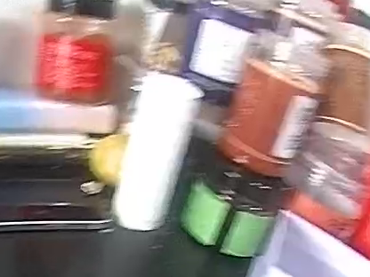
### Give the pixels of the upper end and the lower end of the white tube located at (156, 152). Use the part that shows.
(175, 75) and (134, 230)

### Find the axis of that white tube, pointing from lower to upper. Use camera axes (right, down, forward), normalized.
(0.29, -0.89, -0.35)

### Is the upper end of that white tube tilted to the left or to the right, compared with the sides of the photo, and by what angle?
To the right by 15°

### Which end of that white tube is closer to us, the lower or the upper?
The upper end

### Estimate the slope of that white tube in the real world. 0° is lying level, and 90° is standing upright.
90°

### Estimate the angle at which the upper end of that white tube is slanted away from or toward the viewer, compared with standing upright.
0°

